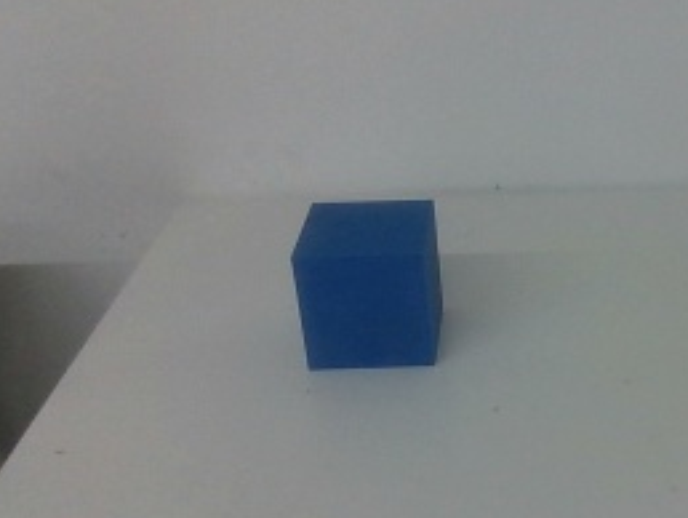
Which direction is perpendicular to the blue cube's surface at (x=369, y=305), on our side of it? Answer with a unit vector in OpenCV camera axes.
(-0.10, 0.52, -0.85)
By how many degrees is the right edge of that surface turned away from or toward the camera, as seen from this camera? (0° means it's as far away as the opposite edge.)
toward the camera by 6°
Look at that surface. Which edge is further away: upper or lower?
the lower edge
